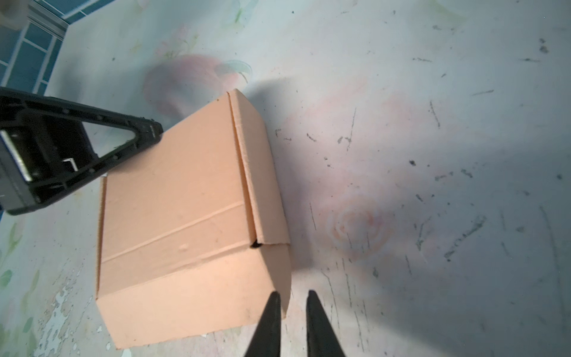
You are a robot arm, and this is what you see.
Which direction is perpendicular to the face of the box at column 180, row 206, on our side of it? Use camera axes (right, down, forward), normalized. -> [-0.41, -0.26, -0.87]
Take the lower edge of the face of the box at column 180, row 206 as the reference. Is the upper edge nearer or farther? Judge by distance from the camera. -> farther
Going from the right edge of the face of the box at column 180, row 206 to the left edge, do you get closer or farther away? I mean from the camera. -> farther away
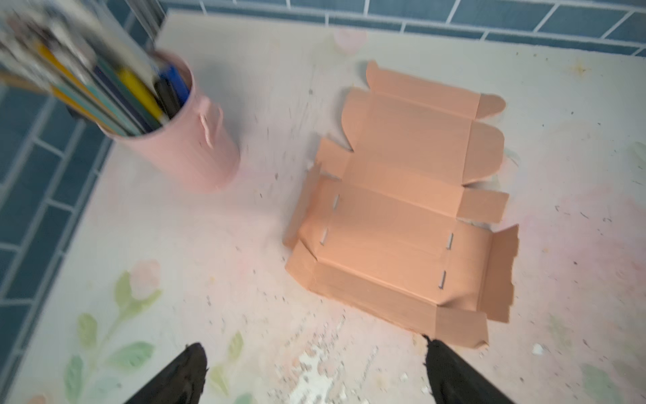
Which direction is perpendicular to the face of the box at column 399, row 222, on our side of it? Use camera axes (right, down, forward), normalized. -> [-0.01, -0.34, -0.94]
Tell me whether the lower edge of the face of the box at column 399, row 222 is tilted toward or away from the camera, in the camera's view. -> toward
